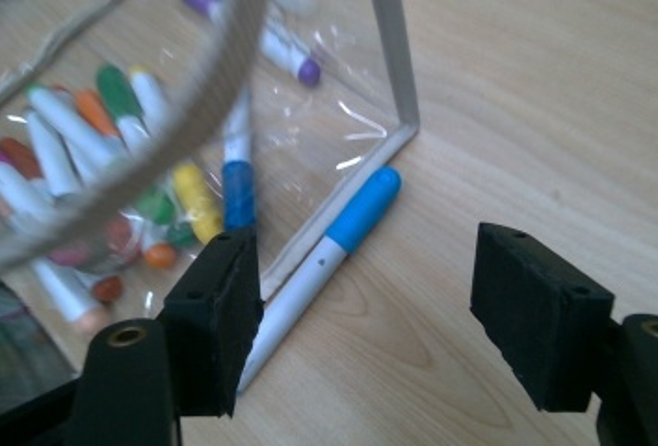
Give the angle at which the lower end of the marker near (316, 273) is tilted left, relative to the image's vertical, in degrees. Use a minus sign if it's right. 37
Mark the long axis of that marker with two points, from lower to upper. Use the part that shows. (232, 384) and (394, 169)
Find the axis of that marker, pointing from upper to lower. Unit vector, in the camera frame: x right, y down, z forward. (-0.60, 0.79, -0.15)
